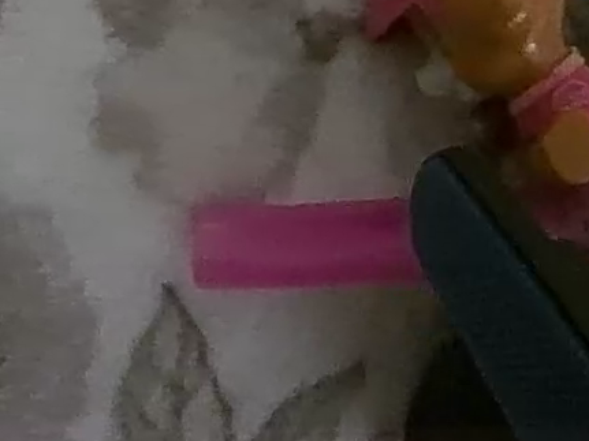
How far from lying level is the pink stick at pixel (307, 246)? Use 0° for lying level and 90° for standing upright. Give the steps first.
Ends: left (189, 244); right (424, 244)
Axis, right to left (right, down, forward): (-0.99, -0.03, -0.12)
Up: (0.38, 0.14, -0.92)
Result: 16 degrees
